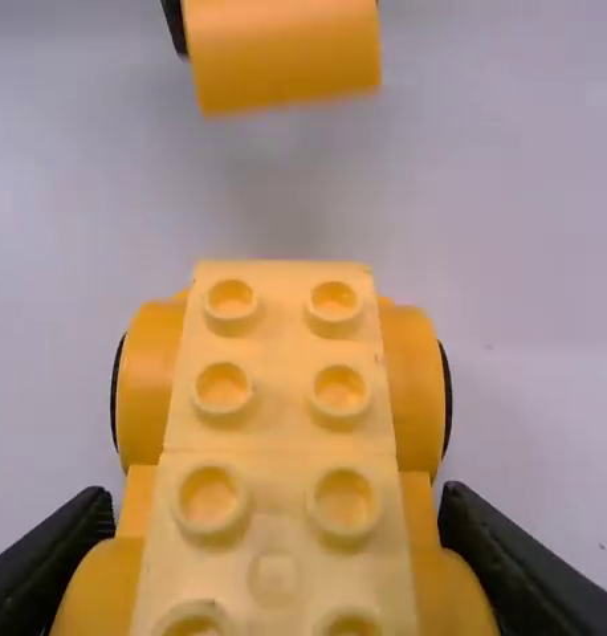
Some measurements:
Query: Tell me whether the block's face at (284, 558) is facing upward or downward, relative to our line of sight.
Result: Up
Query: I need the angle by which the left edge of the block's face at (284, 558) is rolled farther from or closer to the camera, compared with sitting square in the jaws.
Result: 0°
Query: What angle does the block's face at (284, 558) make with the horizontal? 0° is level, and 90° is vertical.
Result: 3°
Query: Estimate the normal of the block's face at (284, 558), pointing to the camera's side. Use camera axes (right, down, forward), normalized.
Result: [0.03, -0.59, -0.81]
